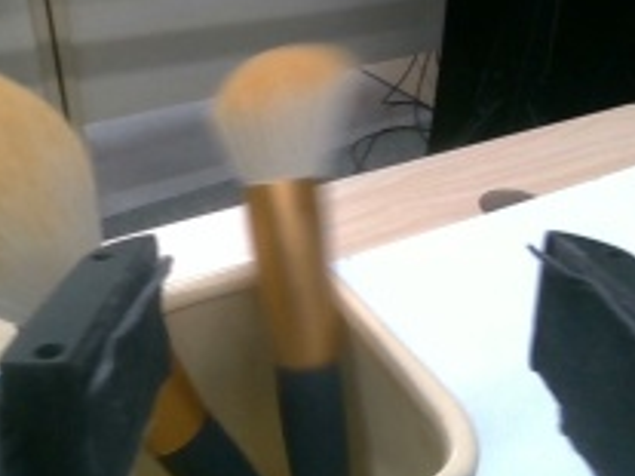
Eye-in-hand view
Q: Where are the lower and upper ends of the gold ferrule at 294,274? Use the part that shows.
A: 307,368 and 281,181
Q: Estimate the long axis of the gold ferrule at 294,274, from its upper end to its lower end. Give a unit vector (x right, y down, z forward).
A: x=0.14, y=0.99, z=0.03
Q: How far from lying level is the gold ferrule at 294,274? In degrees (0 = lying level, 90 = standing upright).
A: 58 deg
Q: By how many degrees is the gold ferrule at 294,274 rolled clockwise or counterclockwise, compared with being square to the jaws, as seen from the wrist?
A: 8 deg counterclockwise
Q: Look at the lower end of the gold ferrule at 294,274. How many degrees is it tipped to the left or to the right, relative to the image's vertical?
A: 8 deg to the right
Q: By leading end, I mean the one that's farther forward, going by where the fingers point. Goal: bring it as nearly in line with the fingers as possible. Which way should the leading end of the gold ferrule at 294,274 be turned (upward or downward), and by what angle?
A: Turn it 74 deg downward
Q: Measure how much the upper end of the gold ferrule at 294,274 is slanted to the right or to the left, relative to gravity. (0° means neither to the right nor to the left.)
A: 9 deg to the left
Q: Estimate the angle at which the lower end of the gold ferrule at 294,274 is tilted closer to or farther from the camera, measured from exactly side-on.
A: 5 deg farther from the camera
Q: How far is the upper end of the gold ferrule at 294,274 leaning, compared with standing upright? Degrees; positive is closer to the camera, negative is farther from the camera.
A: -31
